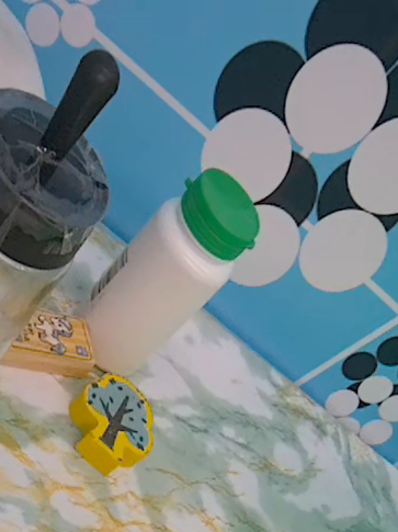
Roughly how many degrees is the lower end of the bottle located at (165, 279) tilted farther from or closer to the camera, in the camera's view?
26° farther

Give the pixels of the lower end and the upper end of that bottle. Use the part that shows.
(95, 361) and (243, 187)

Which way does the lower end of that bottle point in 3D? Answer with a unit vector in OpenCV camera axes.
[-0.65, 0.65, 0.39]

